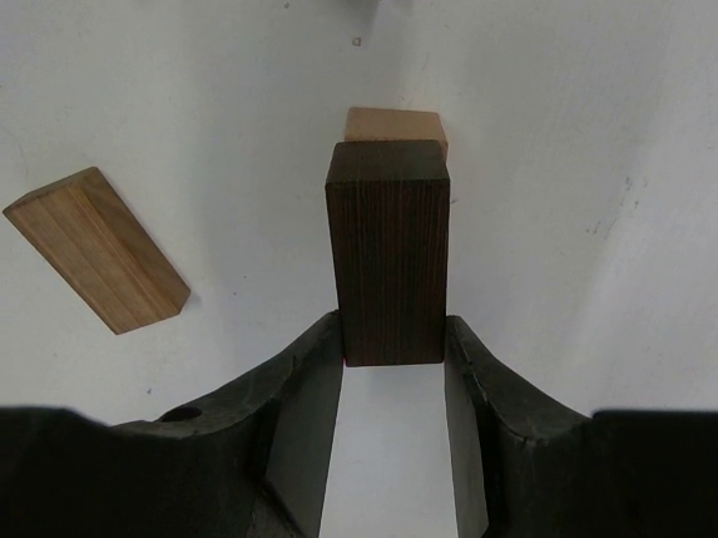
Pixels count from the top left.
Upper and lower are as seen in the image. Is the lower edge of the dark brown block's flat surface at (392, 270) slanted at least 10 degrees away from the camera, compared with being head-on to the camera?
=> Yes
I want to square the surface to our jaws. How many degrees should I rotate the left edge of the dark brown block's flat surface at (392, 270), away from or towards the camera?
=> Turn it away from the camera by 3 degrees
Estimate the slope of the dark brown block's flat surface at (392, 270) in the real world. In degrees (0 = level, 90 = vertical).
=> 1 degree
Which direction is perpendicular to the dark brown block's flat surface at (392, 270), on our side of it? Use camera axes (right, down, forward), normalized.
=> x=-0.05, y=0.54, z=-0.84
